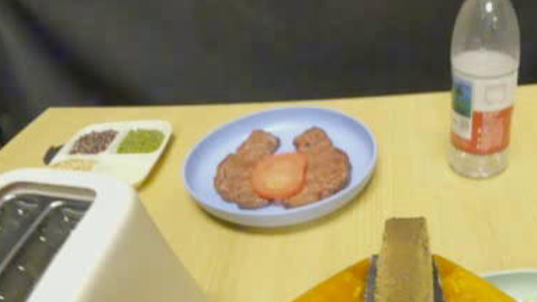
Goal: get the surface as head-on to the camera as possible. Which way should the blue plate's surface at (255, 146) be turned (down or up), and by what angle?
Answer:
turn it down by 56 deg
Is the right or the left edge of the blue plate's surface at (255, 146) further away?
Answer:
left
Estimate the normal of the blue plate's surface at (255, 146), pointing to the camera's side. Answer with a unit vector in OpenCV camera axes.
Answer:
(-0.18, -0.80, -0.57)
